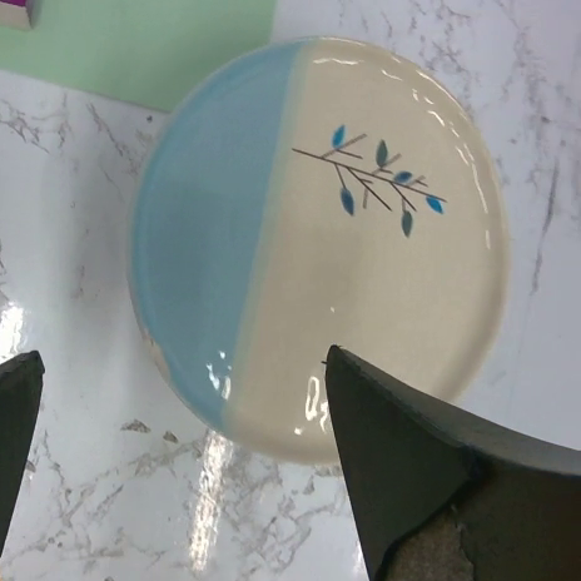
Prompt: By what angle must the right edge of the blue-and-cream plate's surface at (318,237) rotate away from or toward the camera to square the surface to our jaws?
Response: Turn it 14 deg toward the camera

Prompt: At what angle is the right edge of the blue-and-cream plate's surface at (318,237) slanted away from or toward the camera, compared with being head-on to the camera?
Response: 29 deg away

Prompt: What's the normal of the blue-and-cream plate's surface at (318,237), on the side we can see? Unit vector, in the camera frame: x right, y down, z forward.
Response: x=0.44, y=0.03, z=-0.90

